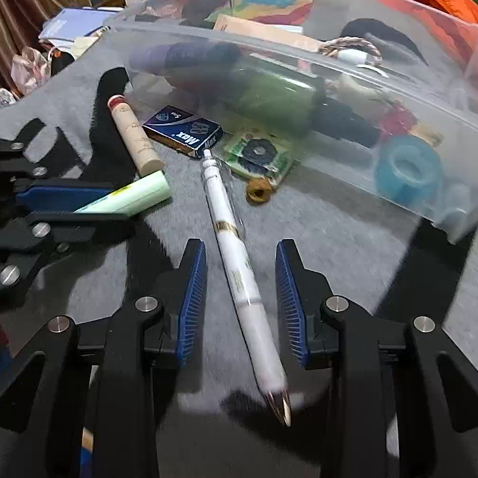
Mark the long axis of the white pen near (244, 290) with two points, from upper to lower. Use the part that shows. (205, 150) and (286, 426)
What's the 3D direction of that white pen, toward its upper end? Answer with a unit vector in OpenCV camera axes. [-0.25, -0.85, 0.47]
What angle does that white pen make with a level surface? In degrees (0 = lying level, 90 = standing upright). 2 deg.
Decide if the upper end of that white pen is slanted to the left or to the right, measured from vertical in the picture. To the left.
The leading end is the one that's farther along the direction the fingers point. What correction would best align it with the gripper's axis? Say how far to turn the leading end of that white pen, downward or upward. Turn it 34 deg downward.
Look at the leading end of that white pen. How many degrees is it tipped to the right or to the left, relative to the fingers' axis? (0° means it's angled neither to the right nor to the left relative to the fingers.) 17 deg to the left.
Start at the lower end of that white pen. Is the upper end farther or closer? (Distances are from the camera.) Farther.
